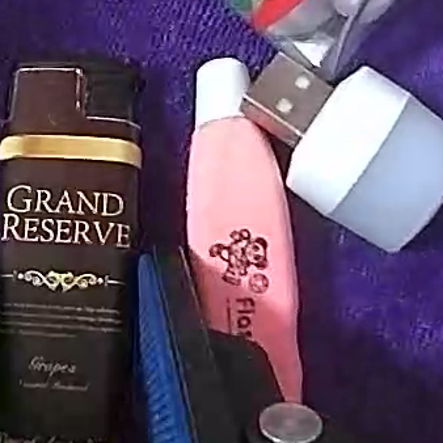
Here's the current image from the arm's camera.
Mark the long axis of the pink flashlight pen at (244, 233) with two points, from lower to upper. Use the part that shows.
(274, 405) and (209, 60)
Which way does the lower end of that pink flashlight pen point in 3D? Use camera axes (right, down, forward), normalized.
(0.18, 0.95, -0.27)
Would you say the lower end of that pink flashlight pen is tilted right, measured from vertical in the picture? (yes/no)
yes
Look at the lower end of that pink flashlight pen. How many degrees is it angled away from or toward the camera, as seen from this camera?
15° toward the camera
